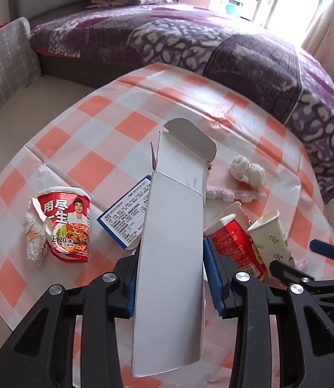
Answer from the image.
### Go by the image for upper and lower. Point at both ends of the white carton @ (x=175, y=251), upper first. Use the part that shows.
(x=189, y=119) and (x=159, y=380)

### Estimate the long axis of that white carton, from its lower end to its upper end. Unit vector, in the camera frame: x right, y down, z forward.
[0.13, -0.78, 0.61]

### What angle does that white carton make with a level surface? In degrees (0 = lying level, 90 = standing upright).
13 degrees

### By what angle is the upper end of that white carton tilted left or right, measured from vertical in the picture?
Right by 6 degrees

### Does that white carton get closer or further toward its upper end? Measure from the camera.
Further

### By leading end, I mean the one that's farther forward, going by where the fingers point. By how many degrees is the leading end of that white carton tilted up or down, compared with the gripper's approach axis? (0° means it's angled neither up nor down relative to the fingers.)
Up by 37 degrees

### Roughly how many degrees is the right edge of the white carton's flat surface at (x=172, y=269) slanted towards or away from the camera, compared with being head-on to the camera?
Away by 28 degrees

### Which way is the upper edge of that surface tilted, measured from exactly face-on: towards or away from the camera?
Away

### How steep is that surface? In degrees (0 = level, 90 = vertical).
23 degrees

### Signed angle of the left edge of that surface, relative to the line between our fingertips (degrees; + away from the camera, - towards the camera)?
-27

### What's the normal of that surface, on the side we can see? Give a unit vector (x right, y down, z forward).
[0.43, -0.51, -0.74]

